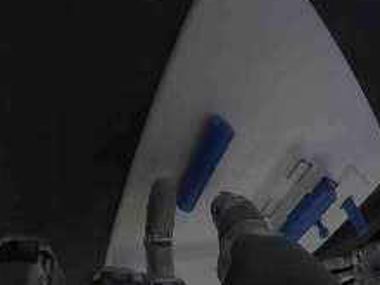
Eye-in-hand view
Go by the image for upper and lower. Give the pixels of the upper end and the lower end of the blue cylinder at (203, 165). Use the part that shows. (225, 122) and (181, 208)
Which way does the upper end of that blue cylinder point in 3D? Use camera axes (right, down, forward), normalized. [0.45, -0.78, -0.43]
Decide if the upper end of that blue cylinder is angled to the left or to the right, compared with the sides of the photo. To the right.
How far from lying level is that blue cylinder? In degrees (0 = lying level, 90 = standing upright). 1°.
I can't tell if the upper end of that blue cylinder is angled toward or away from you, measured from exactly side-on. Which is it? Toward me.
